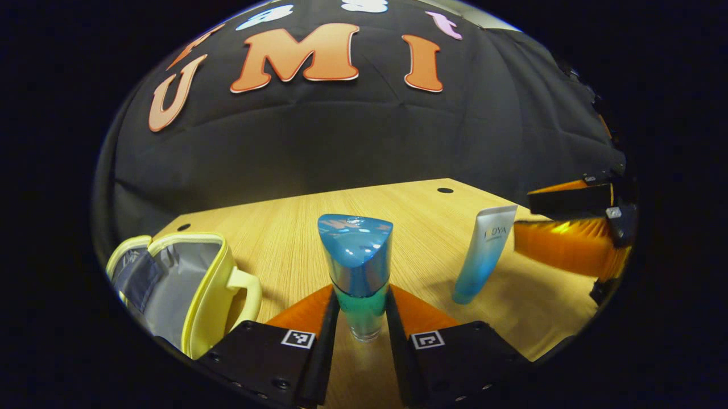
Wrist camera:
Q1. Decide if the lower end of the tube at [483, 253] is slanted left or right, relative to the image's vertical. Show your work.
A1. Ends: lower [458, 303]; upper [499, 201]
Result: Left

